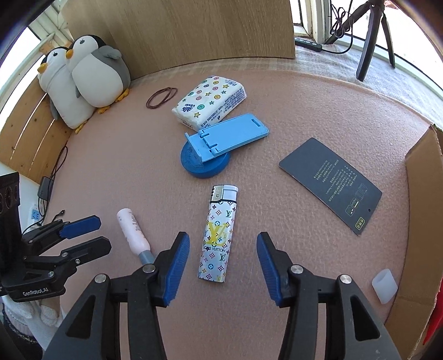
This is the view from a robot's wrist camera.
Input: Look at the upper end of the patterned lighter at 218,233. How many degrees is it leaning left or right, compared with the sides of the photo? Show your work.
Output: Ends: upper 224,184; lower 211,281
Result: right by 8°
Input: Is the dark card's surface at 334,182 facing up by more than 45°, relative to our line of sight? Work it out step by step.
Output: Normal (right, down, forward): x=-0.28, y=-0.38, z=-0.88
Result: no
